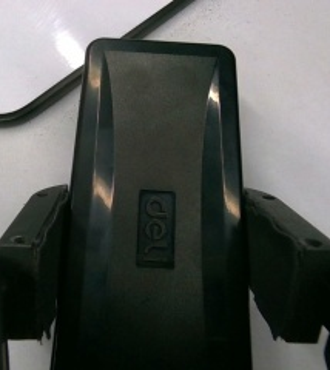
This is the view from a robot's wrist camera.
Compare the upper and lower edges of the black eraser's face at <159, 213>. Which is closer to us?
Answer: the lower edge
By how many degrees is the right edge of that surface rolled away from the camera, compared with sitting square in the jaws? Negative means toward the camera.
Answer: -1
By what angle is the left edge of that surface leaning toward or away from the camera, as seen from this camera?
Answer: 6 deg toward the camera
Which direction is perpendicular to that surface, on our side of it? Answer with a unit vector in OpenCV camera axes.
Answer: [0.13, -0.22, -0.97]
